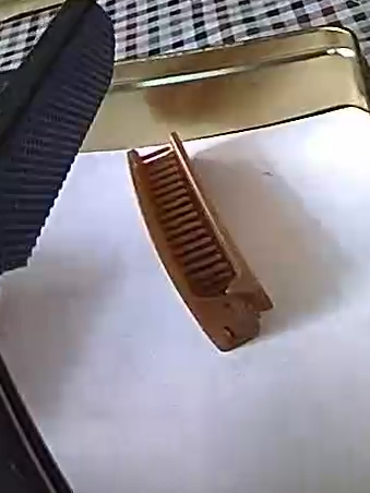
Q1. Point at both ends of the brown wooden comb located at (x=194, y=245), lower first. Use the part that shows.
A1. (x=248, y=342) and (x=145, y=144)

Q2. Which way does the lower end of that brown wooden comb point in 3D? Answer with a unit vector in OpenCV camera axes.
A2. [0.28, 0.64, -0.71]

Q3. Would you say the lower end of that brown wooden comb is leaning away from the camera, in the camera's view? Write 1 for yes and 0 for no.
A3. 0

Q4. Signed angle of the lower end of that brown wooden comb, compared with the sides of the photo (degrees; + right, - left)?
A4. 28

